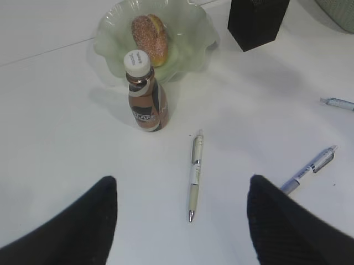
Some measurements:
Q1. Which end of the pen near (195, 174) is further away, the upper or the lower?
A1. upper

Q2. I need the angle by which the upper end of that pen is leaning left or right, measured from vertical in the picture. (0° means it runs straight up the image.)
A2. 5° right

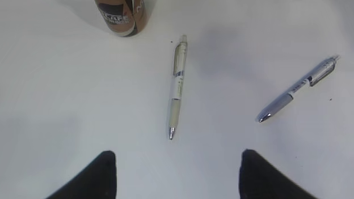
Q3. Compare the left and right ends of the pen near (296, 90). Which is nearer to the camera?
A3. left

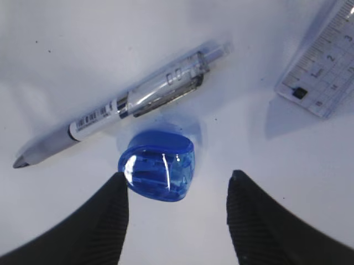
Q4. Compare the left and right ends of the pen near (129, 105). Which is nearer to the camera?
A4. right

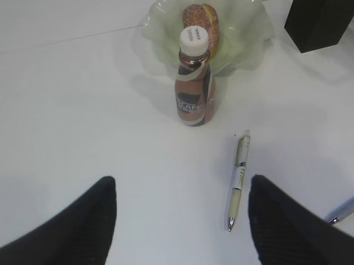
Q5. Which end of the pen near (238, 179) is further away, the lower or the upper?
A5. upper

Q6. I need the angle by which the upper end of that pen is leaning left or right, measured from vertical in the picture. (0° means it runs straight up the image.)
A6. 8° right

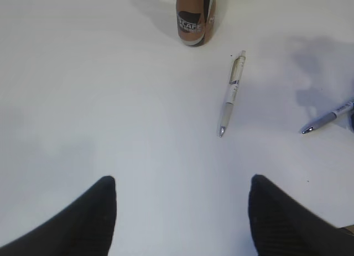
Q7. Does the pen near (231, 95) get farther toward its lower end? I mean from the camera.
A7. no

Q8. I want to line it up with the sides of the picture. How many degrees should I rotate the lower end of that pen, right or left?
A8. turn it 13° right

